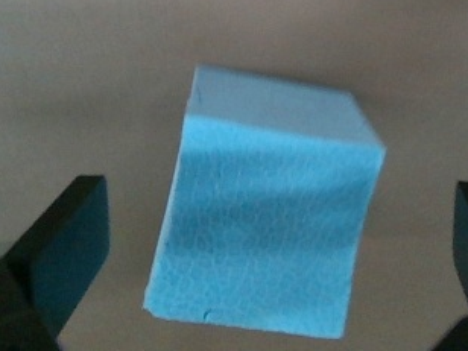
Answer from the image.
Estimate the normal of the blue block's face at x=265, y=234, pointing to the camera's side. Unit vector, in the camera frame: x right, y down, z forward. [0.01, 0.35, -0.94]
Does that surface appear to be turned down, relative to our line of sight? yes
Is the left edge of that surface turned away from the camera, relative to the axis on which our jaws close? no
